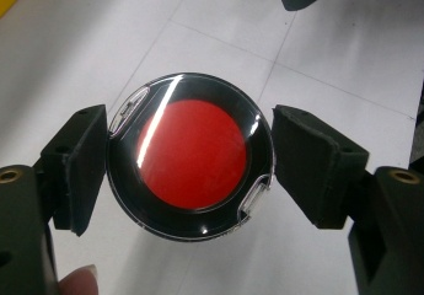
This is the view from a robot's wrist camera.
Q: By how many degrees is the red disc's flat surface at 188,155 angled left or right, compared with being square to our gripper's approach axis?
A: 2 degrees right
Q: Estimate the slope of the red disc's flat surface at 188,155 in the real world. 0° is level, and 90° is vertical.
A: 13 degrees
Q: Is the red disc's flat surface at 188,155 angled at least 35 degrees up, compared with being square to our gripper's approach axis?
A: no
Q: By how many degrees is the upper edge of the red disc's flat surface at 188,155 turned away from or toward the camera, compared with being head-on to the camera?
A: 6 degrees away from the camera
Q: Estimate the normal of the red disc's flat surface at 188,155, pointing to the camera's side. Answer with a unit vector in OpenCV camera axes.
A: [0.17, -0.14, -0.98]
